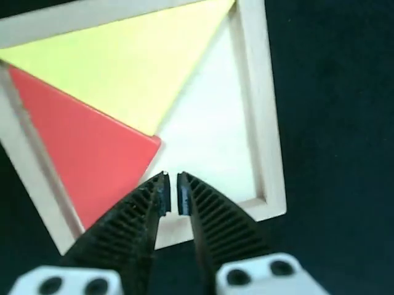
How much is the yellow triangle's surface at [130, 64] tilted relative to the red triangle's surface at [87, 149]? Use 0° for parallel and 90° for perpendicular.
2 degrees

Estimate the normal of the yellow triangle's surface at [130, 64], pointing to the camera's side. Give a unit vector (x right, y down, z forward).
[0.15, 0.35, -0.92]

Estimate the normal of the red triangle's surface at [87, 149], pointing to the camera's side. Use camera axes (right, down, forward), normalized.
[0.14, 0.38, -0.91]

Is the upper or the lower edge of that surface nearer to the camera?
upper

